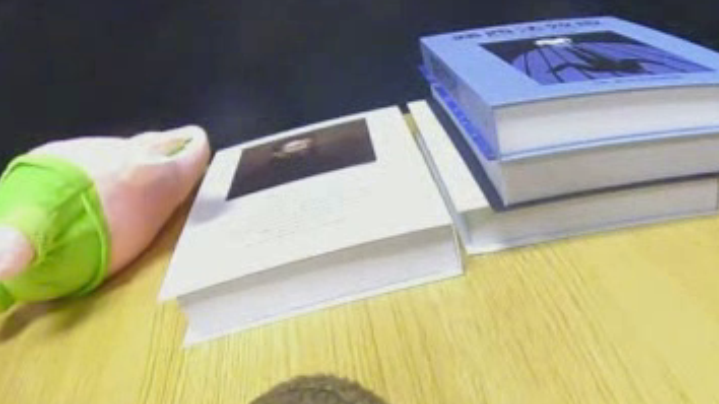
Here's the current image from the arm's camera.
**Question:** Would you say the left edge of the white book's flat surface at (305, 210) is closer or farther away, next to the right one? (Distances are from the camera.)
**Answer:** Farther away.

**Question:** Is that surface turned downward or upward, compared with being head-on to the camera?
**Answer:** Up.

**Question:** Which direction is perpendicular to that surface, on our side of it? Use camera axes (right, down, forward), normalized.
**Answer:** x=-0.24, y=-0.88, z=-0.42

